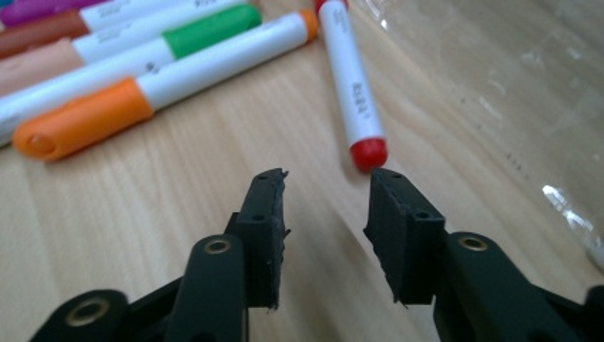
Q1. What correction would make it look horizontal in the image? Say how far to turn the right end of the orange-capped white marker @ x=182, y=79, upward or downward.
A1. turn it 23° down

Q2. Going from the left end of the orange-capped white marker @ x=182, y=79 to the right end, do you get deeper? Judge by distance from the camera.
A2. yes

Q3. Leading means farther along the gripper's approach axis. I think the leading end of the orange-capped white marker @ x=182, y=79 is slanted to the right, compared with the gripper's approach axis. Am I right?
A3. yes

